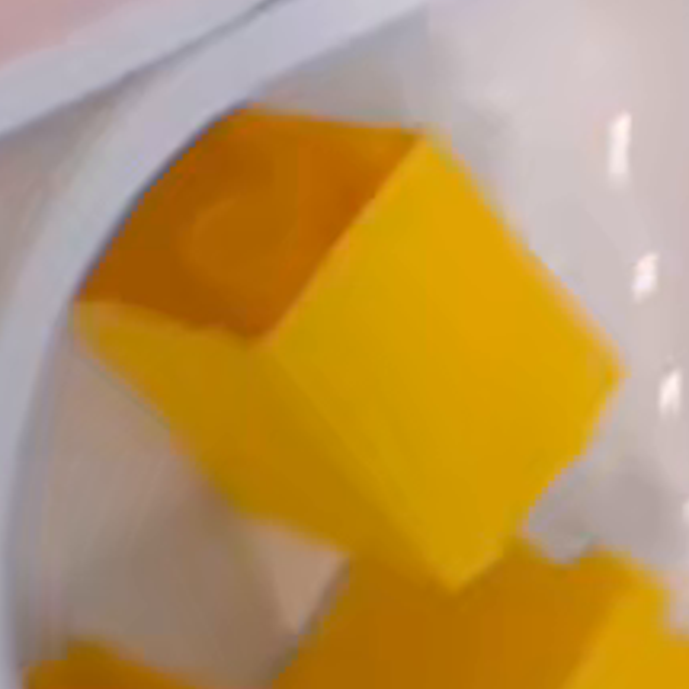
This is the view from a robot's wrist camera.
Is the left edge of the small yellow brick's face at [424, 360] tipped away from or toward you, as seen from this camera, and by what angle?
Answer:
Toward by 49 deg
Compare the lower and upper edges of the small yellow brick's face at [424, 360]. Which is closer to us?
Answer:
Upper
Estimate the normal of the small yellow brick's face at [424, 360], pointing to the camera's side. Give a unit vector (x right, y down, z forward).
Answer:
[0.73, 0.18, -0.66]
